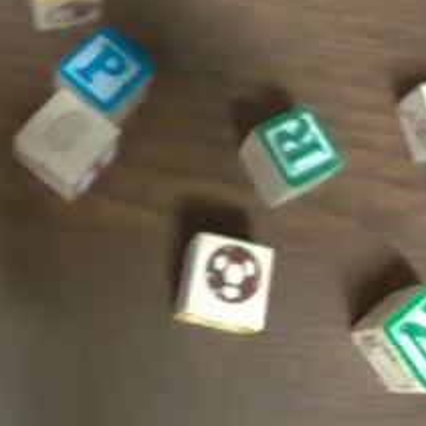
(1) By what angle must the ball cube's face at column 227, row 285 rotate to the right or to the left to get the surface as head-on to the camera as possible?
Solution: turn it 13 deg left
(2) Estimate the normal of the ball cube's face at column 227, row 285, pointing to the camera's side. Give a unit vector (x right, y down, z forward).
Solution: [0.20, -0.22, -0.96]
